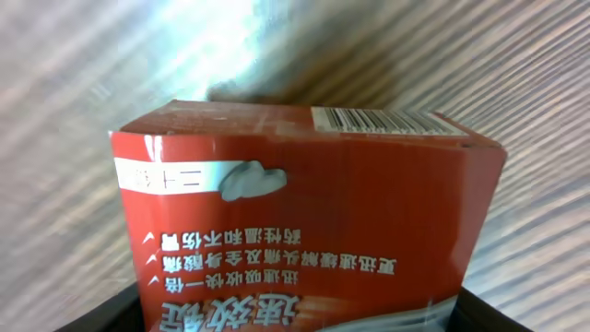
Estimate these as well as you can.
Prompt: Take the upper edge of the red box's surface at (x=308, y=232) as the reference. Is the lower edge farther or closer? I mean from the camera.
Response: Farther

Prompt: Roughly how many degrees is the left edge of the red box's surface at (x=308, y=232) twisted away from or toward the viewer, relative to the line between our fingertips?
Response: Toward by 3 deg

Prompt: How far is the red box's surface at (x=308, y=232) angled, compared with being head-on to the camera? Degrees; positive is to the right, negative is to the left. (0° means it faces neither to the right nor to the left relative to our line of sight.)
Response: 6

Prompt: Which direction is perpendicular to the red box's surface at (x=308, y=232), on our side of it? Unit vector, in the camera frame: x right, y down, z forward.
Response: [0.05, 0.30, -0.95]

